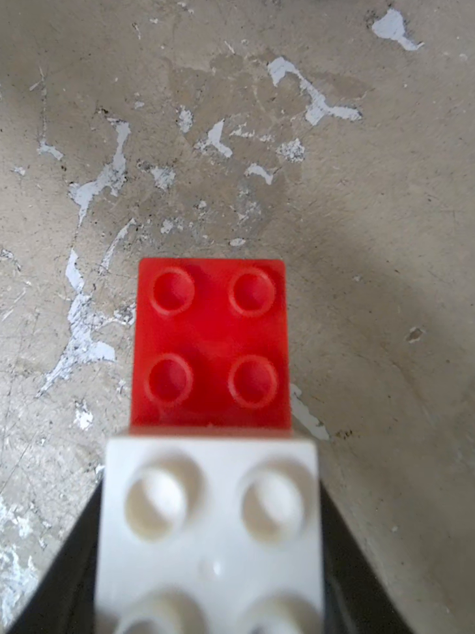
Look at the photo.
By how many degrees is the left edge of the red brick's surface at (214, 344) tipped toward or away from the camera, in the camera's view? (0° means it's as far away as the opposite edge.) 0 degrees
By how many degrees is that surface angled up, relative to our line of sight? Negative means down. 9
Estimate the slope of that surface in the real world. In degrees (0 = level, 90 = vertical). 7 degrees
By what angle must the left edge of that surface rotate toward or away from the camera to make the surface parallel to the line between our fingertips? turn it toward the camera by 1 degree
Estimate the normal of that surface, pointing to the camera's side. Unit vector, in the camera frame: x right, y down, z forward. x=0.06, y=-0.21, z=-0.98
